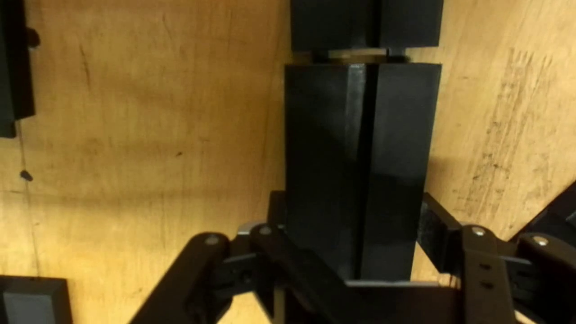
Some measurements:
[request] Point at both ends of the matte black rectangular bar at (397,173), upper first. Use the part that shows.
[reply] (409,63) and (385,283)
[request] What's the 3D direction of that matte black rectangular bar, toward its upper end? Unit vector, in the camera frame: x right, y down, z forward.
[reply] x=0.00, y=-0.95, z=-0.30
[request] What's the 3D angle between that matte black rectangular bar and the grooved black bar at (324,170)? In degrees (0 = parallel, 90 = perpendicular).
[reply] 4 degrees.
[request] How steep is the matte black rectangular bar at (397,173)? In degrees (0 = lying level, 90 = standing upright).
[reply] 1 degree.
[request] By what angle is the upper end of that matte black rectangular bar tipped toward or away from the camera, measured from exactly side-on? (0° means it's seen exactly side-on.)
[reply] Toward by 21 degrees.
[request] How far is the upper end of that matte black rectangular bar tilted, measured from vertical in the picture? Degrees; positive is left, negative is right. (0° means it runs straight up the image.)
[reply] -6
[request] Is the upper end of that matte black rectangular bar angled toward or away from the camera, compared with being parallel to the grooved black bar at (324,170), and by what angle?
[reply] Away by 2 degrees.
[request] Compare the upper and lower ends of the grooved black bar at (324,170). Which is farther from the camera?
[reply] Lower.
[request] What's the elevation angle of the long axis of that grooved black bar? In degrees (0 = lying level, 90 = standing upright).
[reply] 0 degrees.
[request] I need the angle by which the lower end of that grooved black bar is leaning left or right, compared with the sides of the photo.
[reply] Right by 2 degrees.
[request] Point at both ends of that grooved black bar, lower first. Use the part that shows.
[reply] (327,278) and (321,63)
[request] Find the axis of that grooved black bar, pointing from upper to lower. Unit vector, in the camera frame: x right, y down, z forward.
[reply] x=0.06, y=0.95, z=0.32
